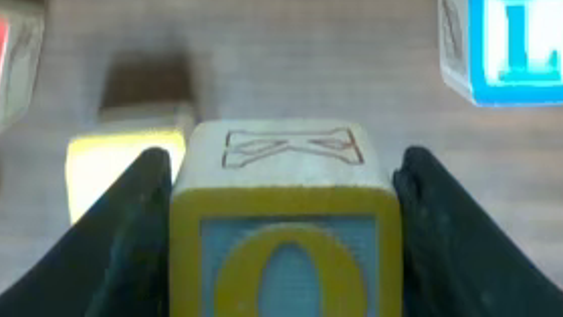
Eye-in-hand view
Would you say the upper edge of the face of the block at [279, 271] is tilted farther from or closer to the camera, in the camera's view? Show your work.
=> Normal (right, down, forward): x=0.04, y=0.18, z=-0.98
Result: Closer.
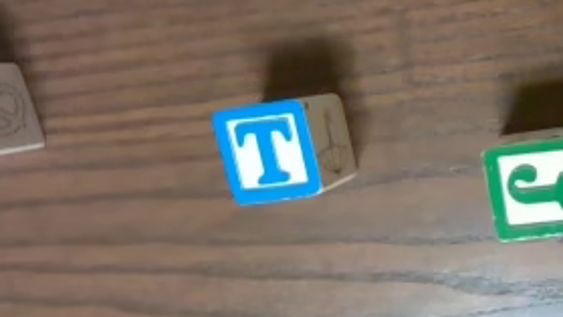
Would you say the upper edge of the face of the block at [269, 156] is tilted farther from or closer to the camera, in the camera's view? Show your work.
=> Normal (right, down, forward): x=-0.46, y=0.17, z=-0.87
Result: Closer.
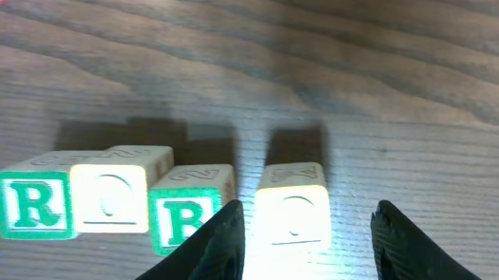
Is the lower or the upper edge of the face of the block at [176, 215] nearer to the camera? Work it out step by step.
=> Normal (right, down, forward): x=-0.13, y=0.25, z=-0.96
Result: Upper.
